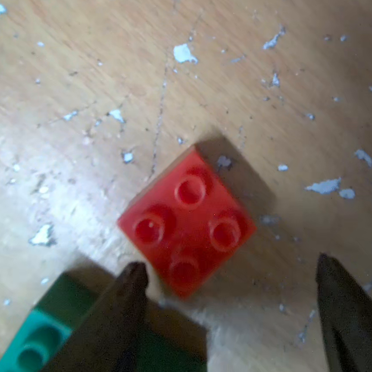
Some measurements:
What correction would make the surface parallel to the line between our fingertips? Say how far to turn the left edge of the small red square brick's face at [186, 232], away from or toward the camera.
turn it 5° away from the camera
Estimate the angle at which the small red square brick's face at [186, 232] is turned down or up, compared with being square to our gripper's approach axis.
29° up
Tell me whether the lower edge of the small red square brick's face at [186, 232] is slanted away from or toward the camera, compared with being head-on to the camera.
away from the camera
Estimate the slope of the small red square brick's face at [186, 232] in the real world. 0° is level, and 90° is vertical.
4°
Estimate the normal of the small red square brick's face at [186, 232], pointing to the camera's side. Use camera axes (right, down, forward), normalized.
[-0.05, 0.18, -0.98]
